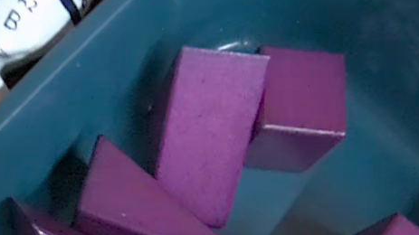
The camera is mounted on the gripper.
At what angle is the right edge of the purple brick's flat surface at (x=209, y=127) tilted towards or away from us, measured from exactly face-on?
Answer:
19 degrees away from us
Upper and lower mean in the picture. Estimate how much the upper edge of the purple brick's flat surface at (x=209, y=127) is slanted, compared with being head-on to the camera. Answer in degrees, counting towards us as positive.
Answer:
-2
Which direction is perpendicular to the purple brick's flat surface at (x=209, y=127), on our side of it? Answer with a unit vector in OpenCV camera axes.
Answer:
[0.33, -0.05, -0.94]
